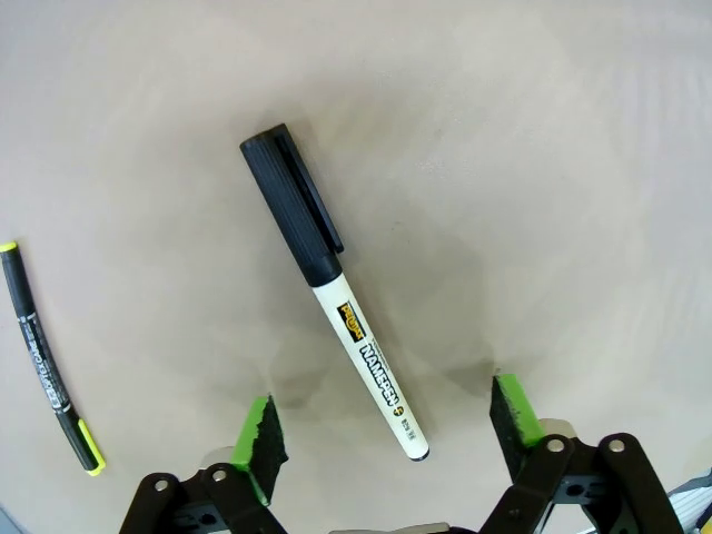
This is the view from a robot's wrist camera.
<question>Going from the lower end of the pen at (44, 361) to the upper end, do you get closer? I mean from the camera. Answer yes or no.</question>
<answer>yes</answer>
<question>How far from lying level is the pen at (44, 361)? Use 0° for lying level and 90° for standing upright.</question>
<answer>1 deg</answer>
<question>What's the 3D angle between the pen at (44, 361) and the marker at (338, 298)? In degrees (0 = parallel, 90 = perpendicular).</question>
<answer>21 deg</answer>
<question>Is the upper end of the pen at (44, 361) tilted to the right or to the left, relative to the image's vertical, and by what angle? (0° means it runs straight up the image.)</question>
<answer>21 deg left</answer>
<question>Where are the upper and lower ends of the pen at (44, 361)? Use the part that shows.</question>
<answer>(7, 242) and (98, 473)</answer>
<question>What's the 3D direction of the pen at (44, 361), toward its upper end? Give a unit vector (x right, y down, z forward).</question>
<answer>x=-0.04, y=-0.94, z=-0.33</answer>
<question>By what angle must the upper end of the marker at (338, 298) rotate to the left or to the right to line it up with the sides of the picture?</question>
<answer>turn it 26 deg right</answer>
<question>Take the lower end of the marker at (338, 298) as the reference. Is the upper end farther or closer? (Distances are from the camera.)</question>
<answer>closer</answer>
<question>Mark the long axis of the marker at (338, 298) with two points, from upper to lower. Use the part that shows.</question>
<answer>(260, 133) and (419, 461)</answer>
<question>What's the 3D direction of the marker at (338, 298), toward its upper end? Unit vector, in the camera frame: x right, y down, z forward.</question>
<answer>x=-0.39, y=-0.87, z=-0.29</answer>
